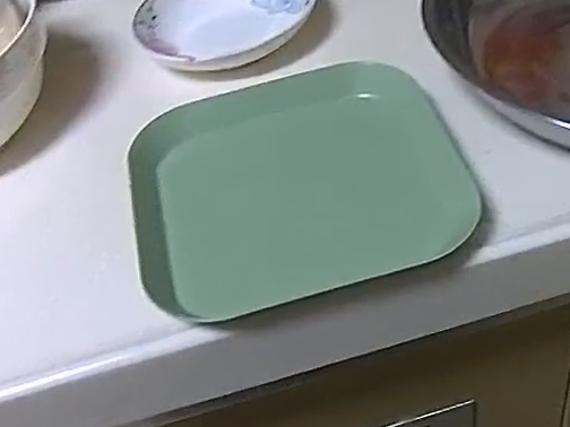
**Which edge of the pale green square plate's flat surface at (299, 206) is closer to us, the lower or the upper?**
the lower edge

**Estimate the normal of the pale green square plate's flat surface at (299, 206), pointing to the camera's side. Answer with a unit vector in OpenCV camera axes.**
x=-0.21, y=-0.69, z=-0.70

